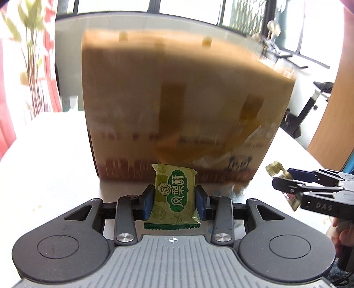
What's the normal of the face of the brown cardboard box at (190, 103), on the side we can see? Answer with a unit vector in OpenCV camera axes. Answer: (0.10, 0.59, -0.80)
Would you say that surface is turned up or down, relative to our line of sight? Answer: Down
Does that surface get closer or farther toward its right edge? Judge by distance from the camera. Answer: Farther
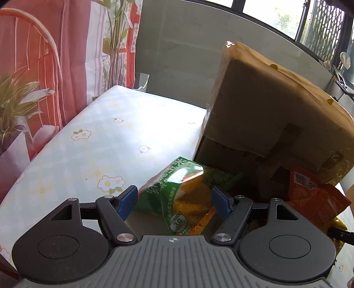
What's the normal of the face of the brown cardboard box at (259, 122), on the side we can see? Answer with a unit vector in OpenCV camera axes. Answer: (-0.30, 0.59, -0.75)
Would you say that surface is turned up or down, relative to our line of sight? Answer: Down
